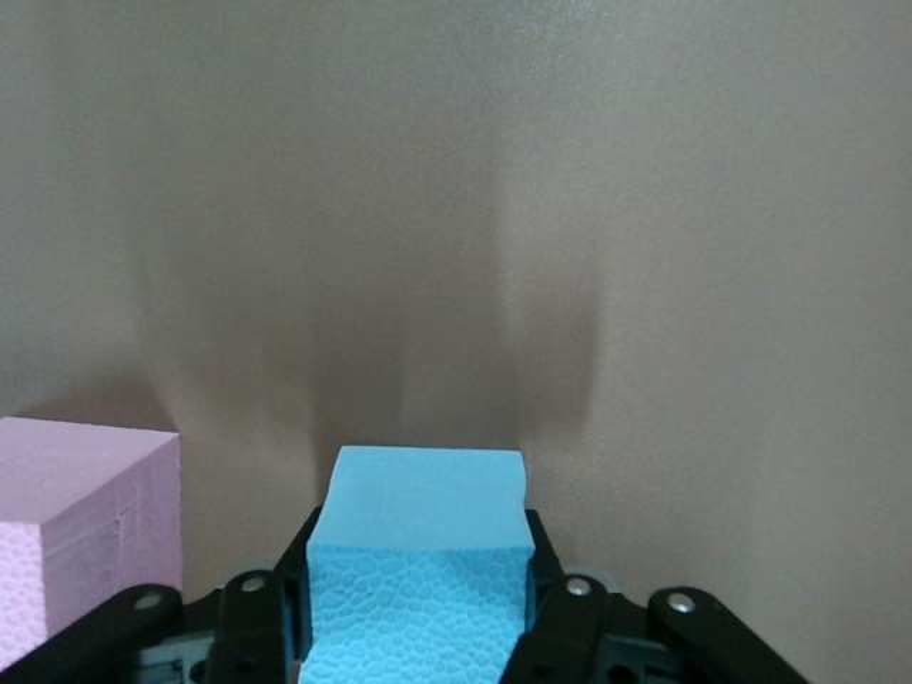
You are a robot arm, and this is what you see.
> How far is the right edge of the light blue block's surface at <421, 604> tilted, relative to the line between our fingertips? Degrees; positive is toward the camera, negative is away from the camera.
-4
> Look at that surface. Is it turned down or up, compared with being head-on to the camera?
Down.
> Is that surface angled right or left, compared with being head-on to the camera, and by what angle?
0°.
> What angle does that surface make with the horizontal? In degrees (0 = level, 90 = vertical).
6°.
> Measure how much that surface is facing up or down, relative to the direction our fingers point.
3° down.
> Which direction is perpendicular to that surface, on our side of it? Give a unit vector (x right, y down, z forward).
[0.06, 0.12, -0.99]
